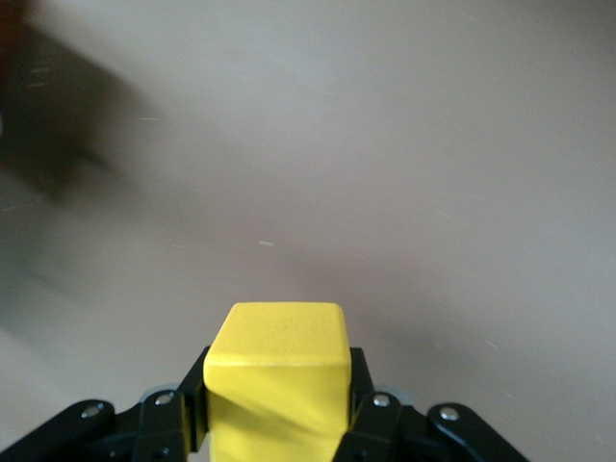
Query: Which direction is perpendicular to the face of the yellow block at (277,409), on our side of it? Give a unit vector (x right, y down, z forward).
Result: (-0.02, 0.18, -0.98)
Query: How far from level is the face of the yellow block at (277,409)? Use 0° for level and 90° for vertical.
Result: 7°
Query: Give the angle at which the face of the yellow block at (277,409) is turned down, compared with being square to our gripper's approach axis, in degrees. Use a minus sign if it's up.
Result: 4
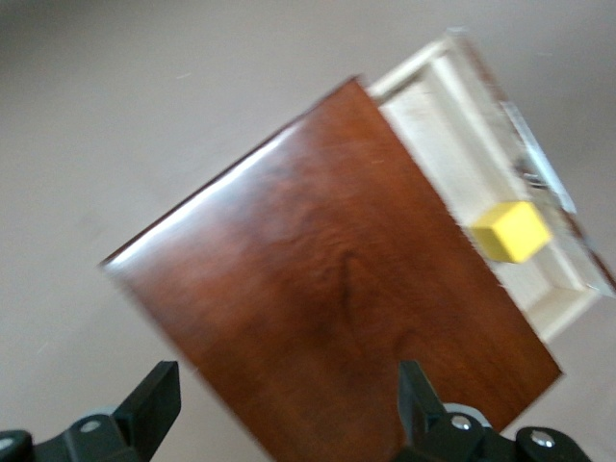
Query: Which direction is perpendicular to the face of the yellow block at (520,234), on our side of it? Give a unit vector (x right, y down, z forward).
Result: (0.08, 0.02, -1.00)
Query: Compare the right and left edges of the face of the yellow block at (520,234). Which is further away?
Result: Right
